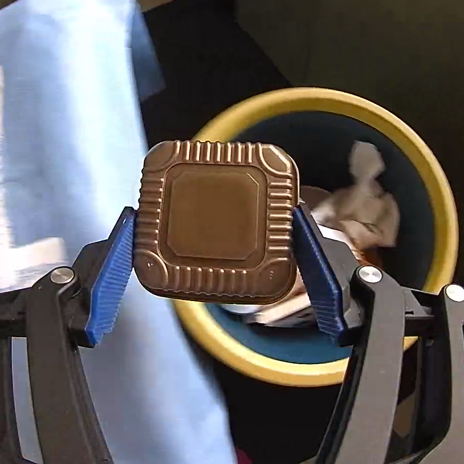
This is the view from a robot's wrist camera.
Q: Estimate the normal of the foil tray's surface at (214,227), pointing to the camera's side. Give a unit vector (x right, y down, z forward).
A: [0.01, -0.05, -1.00]
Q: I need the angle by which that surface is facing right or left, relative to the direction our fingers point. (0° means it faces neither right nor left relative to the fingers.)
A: Left by 4 degrees.
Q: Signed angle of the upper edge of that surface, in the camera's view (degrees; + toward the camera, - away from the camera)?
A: -4
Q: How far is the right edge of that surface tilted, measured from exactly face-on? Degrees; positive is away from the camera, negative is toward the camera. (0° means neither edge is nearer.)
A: -3
